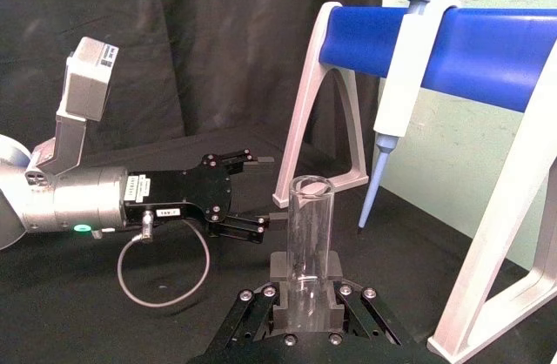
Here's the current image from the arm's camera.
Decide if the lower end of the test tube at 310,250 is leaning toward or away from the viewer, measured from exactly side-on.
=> Away from the viewer
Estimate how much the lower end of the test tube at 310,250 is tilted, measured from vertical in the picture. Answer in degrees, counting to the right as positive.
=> -3
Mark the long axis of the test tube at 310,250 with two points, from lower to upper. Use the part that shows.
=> 305,332 and 313,175
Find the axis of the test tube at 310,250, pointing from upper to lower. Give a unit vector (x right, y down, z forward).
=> [-0.01, 0.93, 0.37]
